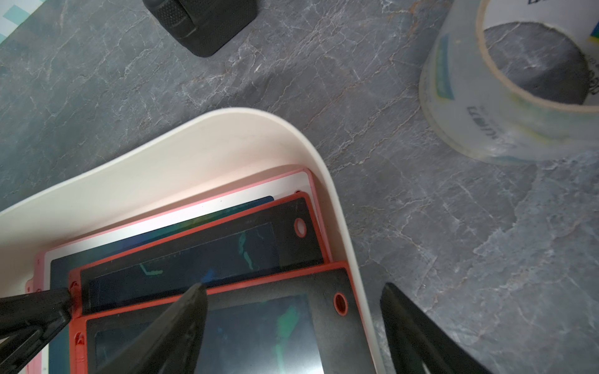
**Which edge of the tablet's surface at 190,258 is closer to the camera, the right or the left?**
The right edge.

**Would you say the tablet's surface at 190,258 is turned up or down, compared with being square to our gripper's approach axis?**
Up.

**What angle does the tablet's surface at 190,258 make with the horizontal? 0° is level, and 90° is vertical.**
1 degree.

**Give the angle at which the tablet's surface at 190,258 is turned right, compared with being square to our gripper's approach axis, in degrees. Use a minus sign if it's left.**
-20

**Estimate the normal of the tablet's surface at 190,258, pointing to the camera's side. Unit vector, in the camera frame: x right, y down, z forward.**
(-0.26, -0.13, -0.96)

